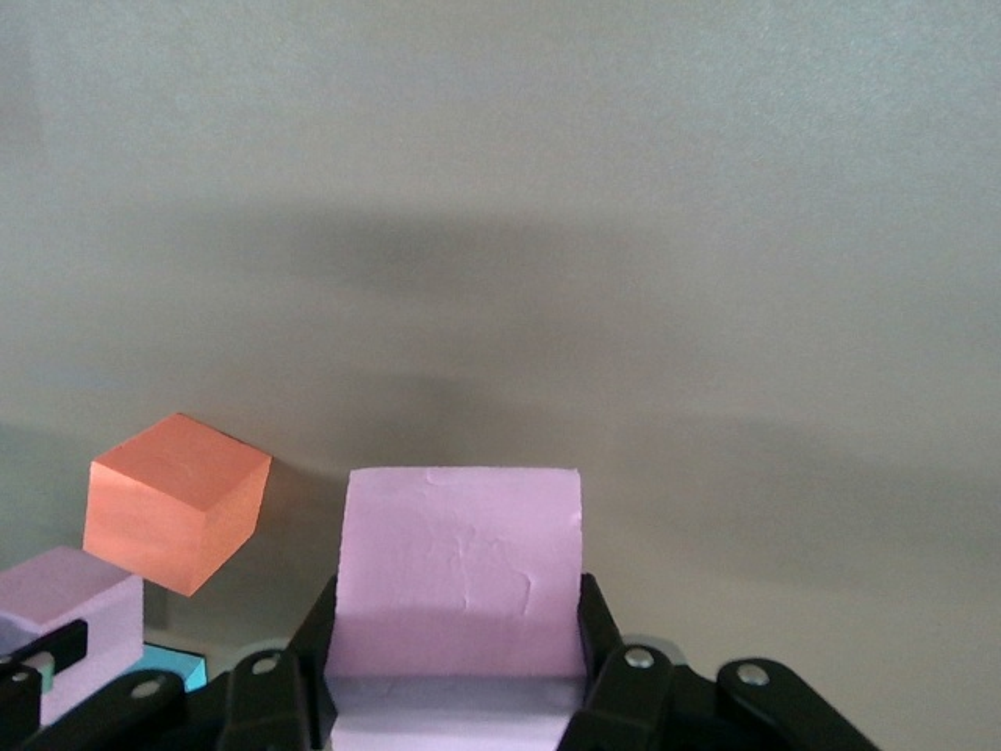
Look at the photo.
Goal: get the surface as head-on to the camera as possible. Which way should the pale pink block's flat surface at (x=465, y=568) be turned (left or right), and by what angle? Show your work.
Normal (right, down, forward): [0.00, -0.52, -0.85]
Result: Turn it right by 3°

